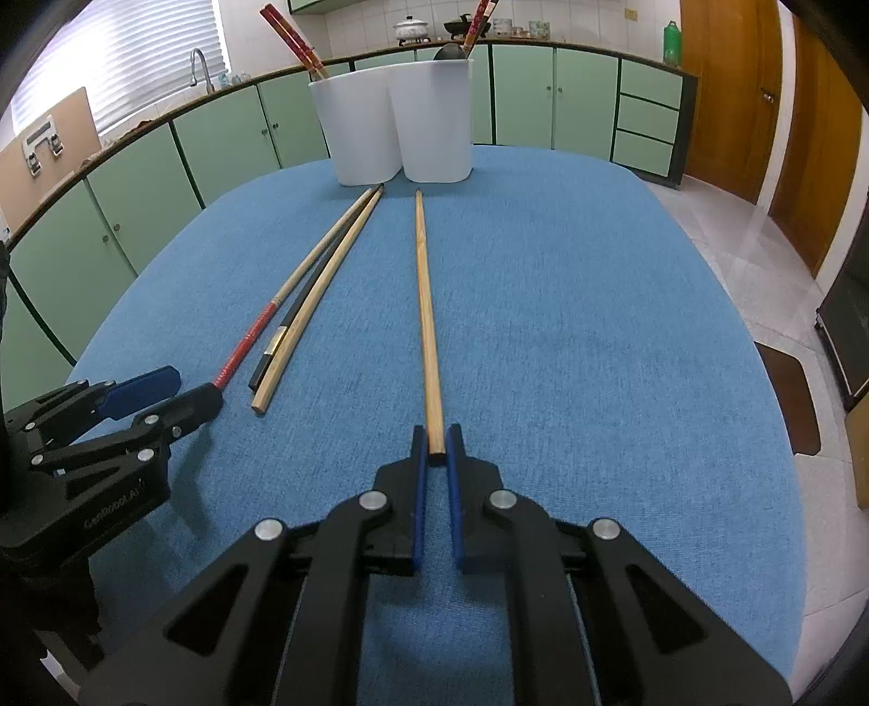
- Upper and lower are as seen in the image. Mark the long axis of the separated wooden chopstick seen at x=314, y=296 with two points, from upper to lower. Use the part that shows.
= x=384, y=187 and x=257, y=412
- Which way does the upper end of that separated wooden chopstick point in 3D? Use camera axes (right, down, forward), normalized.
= (0.15, -0.77, 0.62)
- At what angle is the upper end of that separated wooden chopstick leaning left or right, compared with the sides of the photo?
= right by 30°
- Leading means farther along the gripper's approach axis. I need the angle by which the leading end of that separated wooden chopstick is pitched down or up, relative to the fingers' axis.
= up by 37°
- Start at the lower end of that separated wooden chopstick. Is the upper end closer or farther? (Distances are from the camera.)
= farther
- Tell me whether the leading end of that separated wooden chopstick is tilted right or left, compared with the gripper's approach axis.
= right
